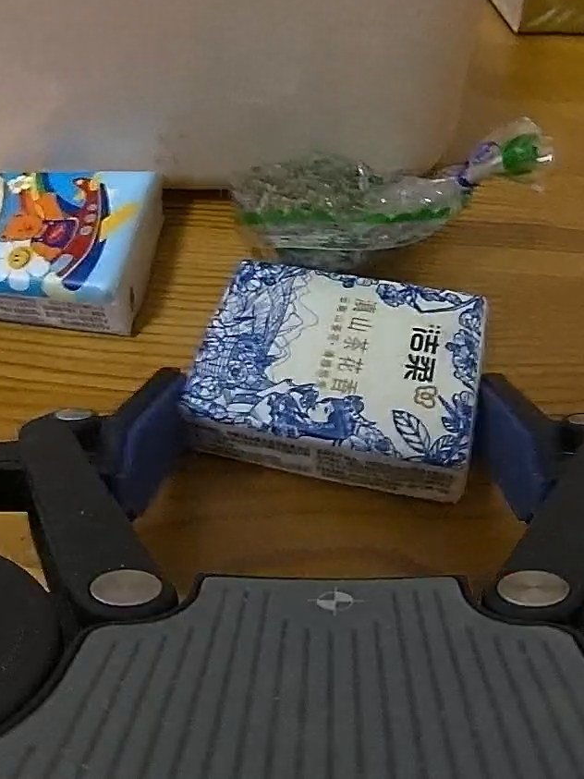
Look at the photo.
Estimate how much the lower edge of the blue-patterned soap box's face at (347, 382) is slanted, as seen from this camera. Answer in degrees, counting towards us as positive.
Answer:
31
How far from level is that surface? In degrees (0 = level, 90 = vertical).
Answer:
4°.
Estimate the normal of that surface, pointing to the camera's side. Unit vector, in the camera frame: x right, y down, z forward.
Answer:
[-0.07, -0.50, -0.86]
